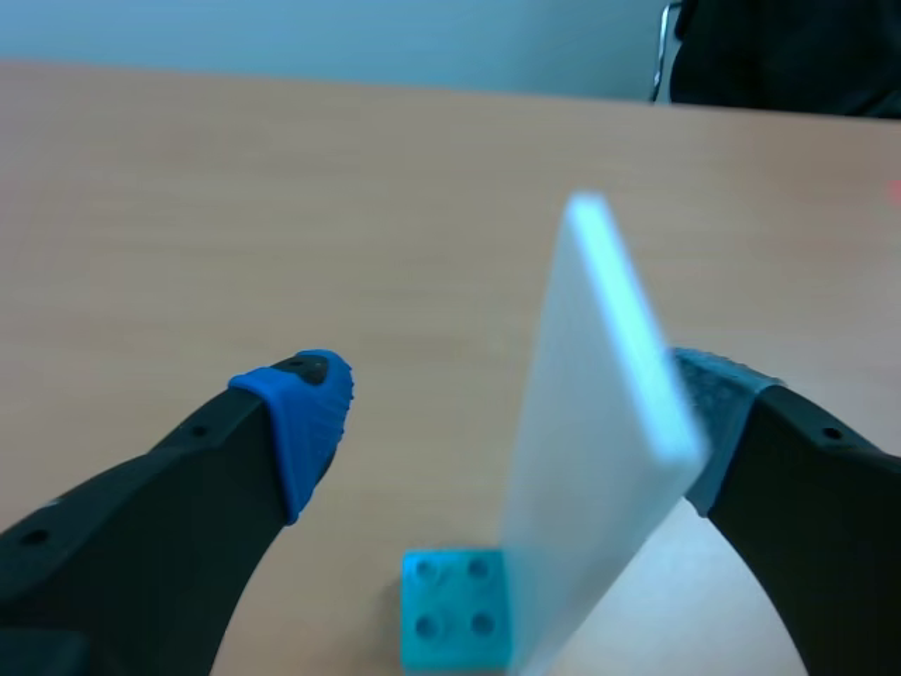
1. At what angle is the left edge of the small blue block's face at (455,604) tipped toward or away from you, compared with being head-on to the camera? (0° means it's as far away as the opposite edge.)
3° toward
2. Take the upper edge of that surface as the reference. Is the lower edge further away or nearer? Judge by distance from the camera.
nearer
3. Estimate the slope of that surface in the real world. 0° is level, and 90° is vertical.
1°
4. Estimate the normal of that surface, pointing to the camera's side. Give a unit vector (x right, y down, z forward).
x=0.04, y=-0.65, z=-0.76
